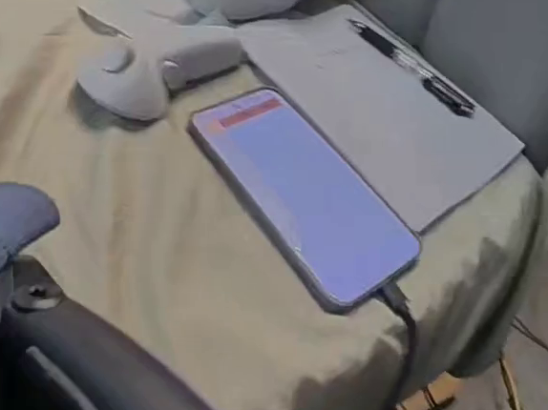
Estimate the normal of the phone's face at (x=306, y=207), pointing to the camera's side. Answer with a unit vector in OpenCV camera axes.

[0.28, -0.61, -0.74]

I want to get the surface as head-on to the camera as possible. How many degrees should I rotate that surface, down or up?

turn it down by 40 degrees

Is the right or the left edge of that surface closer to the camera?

left

